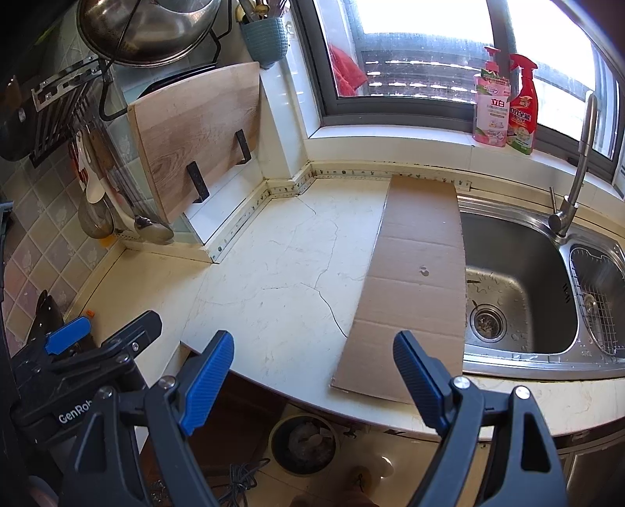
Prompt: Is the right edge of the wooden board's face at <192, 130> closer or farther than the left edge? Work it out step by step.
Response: Normal (right, down, forward): x=0.92, y=0.37, z=-0.14
Result: Farther

